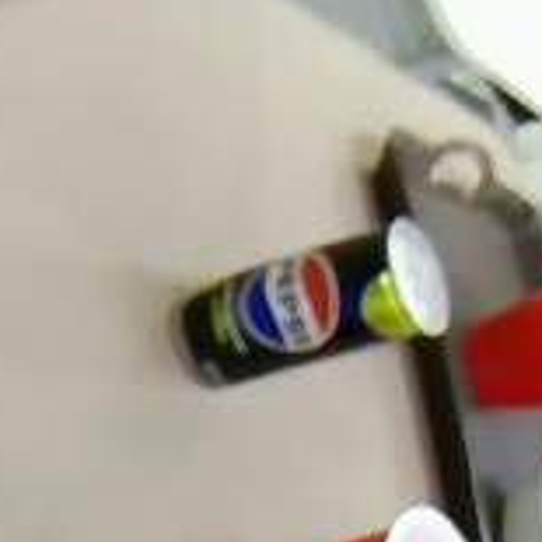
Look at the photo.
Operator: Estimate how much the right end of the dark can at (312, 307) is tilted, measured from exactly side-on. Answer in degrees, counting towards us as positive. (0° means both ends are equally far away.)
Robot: 25
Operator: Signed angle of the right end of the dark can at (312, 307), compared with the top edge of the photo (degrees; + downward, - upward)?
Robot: -15
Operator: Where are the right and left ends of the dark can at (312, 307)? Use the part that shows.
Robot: (444, 274) and (181, 343)
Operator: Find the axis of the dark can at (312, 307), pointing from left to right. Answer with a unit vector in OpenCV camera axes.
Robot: x=0.86, y=-0.27, z=-0.44
